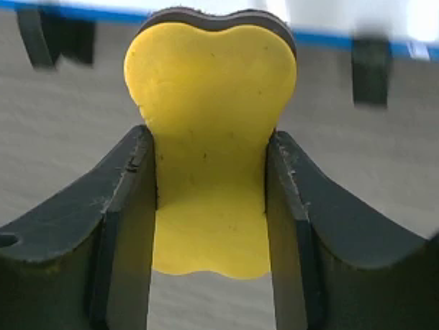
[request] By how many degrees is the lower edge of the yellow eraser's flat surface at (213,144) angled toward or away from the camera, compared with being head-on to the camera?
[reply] Away by 24°.
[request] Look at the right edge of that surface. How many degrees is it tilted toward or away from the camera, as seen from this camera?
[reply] Toward by 3°.
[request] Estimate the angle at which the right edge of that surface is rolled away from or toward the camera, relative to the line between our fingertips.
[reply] Toward by 2°.
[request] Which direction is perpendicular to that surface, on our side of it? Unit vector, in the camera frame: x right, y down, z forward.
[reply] (-0.04, 0.44, -0.90)
